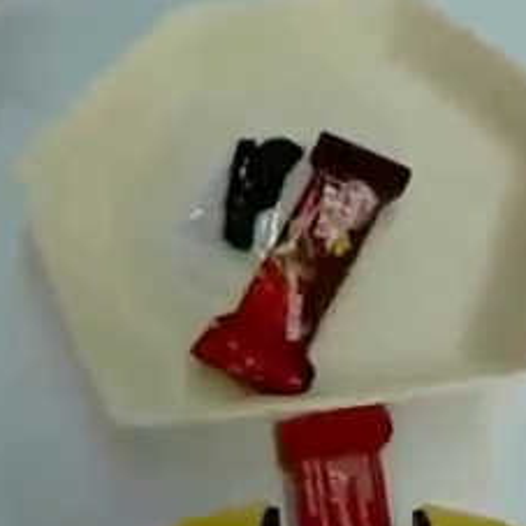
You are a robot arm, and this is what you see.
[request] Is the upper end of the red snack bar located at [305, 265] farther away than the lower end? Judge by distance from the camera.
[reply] Yes
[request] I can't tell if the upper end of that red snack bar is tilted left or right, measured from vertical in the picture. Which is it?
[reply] Right
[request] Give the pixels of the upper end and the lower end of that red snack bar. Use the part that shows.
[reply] [370, 147] and [243, 384]
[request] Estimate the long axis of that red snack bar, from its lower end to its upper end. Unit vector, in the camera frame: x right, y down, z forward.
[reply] (0.46, -0.81, 0.36)
